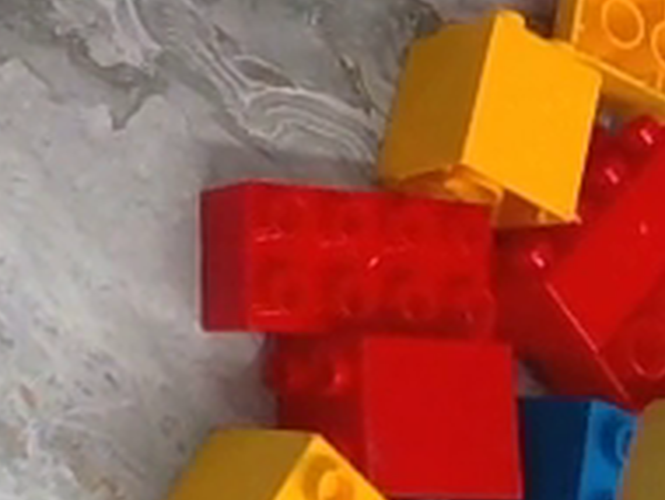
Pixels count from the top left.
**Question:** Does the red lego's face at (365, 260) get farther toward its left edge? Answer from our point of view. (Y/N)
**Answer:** N

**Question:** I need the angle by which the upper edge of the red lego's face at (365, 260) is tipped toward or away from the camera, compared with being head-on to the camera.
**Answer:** away by 6 degrees

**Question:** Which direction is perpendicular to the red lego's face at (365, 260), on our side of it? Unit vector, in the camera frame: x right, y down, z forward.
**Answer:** x=0.51, y=-0.10, z=-0.86

